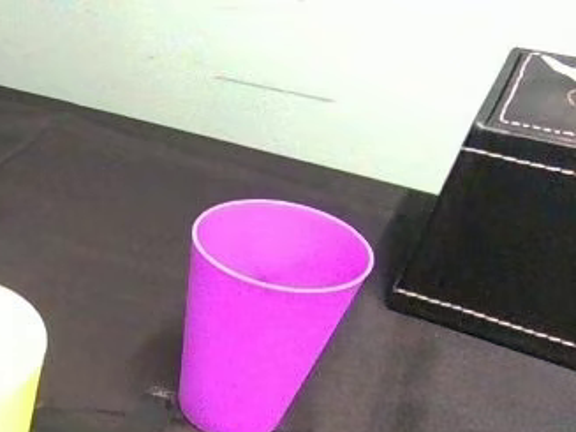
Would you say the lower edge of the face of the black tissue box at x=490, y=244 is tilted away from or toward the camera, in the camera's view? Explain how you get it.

Normal (right, down, forward): [-0.29, 0.38, -0.88]
Result: away from the camera

